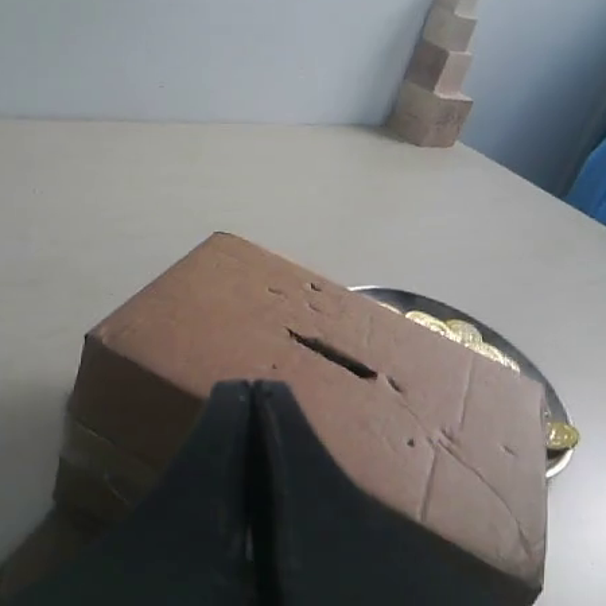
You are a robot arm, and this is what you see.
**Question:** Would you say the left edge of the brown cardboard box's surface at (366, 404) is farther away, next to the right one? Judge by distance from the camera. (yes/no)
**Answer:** No.

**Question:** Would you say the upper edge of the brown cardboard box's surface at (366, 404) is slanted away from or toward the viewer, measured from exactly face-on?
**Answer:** Away from the viewer.

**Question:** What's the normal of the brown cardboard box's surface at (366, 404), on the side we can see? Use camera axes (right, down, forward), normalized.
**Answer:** (0.33, -0.79, -0.52)

